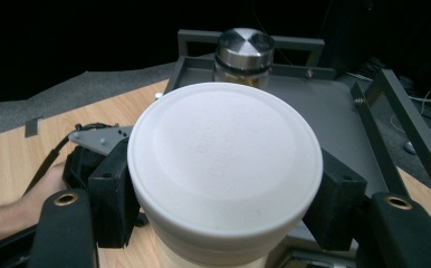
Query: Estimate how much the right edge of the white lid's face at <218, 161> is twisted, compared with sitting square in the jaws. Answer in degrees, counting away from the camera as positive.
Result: 1
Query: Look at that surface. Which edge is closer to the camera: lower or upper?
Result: The lower edge.
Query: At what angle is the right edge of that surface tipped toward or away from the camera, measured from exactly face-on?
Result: Away from the camera by 7°.
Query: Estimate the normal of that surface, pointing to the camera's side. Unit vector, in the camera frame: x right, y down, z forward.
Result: [0.09, -0.63, -0.77]
